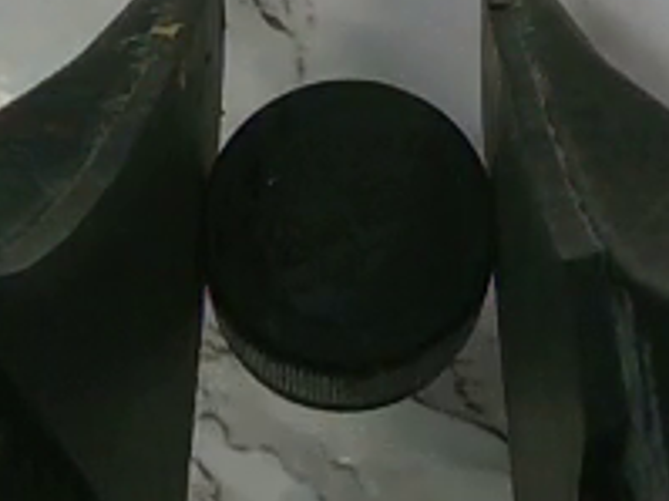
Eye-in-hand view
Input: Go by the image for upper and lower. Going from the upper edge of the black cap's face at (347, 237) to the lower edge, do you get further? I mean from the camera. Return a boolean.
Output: False
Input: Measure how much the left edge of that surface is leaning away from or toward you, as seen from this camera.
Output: Toward by 2 degrees
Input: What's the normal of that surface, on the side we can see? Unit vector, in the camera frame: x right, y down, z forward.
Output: [0.03, -0.22, -0.97]
